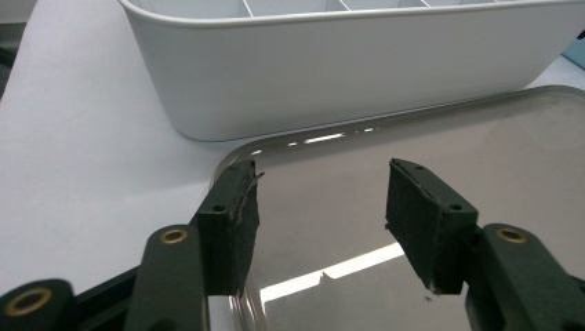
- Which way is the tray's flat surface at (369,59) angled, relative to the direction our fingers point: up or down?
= down
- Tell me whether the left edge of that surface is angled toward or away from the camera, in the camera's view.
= toward the camera
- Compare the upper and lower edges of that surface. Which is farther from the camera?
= the lower edge
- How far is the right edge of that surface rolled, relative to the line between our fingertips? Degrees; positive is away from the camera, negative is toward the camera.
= 18
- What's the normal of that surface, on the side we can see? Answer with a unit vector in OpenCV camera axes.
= x=0.31, y=0.80, z=-0.52
